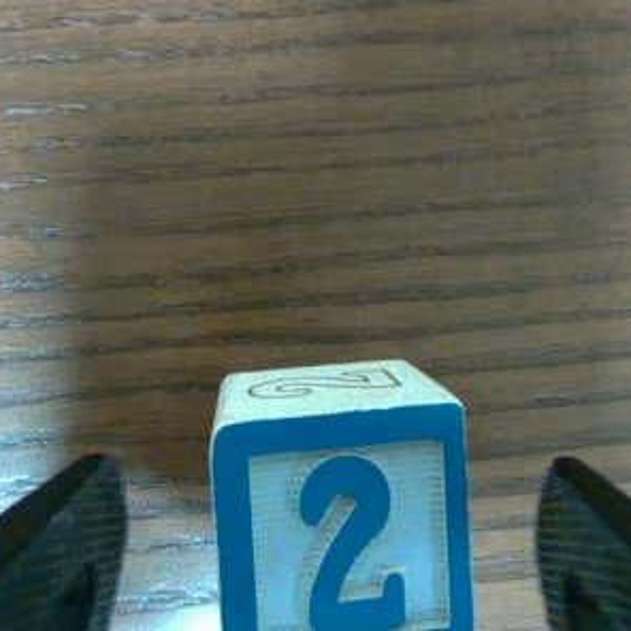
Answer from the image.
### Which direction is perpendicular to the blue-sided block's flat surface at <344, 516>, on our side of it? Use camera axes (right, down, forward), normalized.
[0.10, 0.11, -0.99]

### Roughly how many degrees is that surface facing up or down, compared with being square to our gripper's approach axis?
Up by 25°.

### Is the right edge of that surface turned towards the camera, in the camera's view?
No.

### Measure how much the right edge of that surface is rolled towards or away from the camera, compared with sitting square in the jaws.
Away by 7°.

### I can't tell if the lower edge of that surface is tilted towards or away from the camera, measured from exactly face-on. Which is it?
Away.

